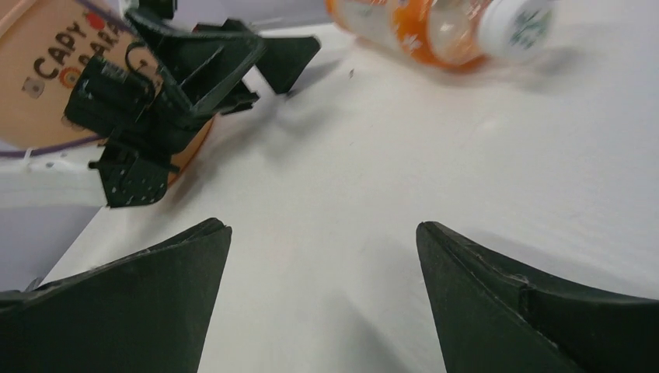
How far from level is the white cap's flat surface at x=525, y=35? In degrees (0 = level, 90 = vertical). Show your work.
Normal (right, down, forward): x=0.33, y=0.59, z=-0.74
Up: x=-0.61, y=-0.51, z=-0.60
Result: 87 degrees
